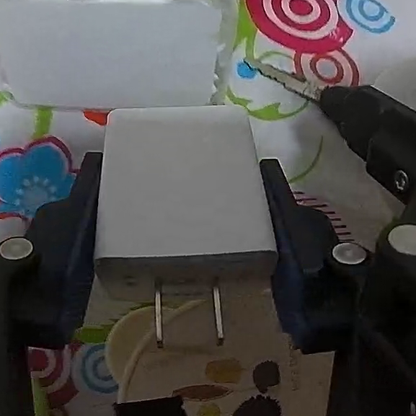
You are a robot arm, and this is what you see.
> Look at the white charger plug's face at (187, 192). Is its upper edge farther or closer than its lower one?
Farther.
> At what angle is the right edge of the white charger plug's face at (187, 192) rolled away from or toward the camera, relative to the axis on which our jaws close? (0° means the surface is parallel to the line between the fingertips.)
Toward by 1°.
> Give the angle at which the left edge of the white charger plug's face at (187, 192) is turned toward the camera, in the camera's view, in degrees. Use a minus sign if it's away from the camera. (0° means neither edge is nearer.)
1
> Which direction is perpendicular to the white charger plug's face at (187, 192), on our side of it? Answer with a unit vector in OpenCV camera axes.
[0.05, -0.54, -0.84]
